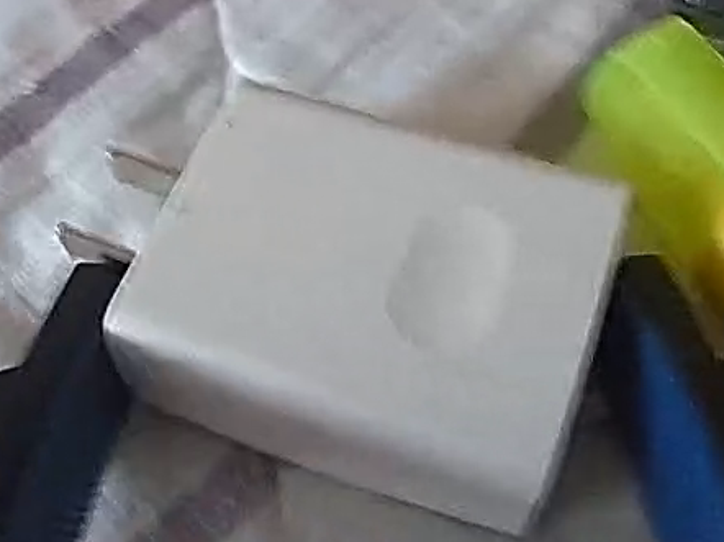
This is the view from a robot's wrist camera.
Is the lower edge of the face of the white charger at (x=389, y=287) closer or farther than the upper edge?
Closer
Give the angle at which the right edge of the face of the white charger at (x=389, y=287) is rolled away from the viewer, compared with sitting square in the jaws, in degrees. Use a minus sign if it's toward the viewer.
-4
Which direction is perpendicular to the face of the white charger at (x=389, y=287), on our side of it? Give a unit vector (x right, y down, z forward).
(-0.05, -0.47, -0.88)
